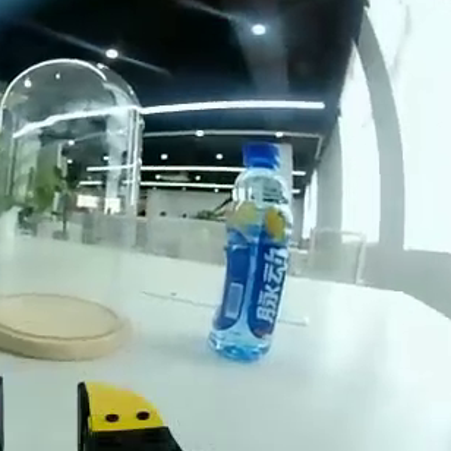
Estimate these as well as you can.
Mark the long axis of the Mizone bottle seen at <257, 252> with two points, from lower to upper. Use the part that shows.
<234, 360> and <262, 142>
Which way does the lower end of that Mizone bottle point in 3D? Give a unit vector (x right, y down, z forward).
(-0.11, 0.99, -0.04)
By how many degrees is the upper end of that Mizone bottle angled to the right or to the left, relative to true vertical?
1° right.
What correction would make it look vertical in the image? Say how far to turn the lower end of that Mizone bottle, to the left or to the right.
Turn it 7° right.
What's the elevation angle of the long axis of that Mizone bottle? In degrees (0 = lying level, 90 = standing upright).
88°.
